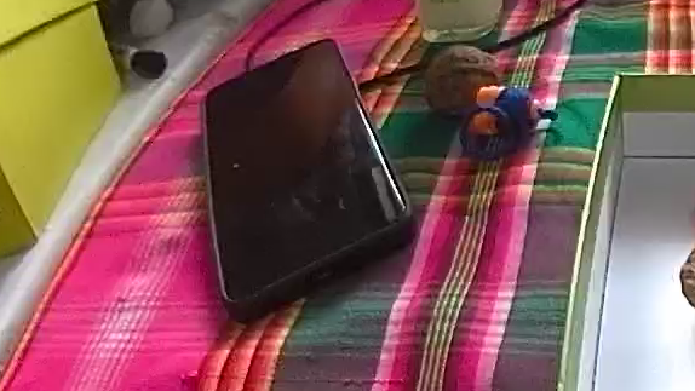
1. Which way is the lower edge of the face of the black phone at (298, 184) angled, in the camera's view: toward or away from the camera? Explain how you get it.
Normal (right, down, forward): x=-0.30, y=-0.75, z=-0.60
Result: Toward the camera
